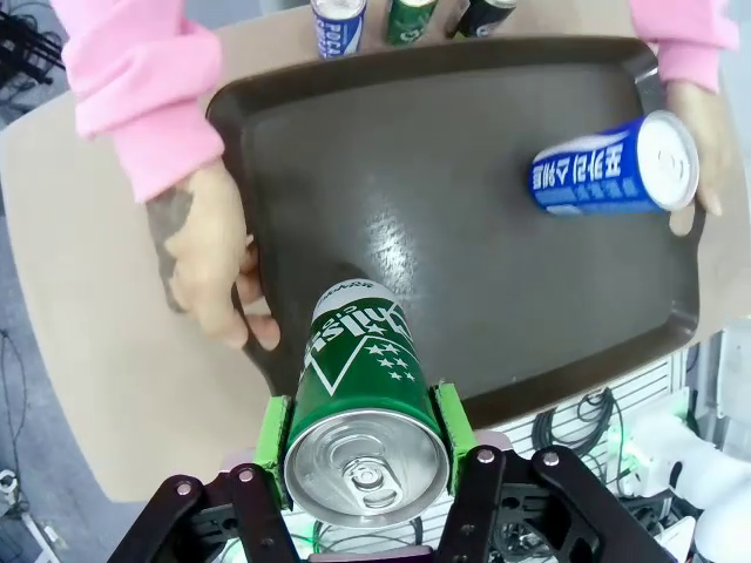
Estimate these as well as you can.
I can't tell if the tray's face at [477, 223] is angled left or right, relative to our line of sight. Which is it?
Right

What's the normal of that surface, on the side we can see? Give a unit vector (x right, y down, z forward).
(0.10, 0.14, -0.98)

